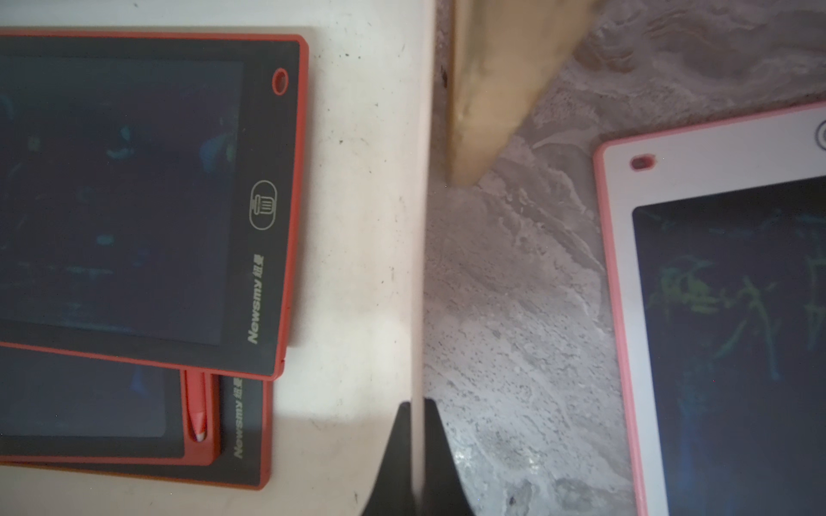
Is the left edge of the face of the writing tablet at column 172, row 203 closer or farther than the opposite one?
Farther

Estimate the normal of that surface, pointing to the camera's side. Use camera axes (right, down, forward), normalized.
(-0.08, 0.02, -1.00)

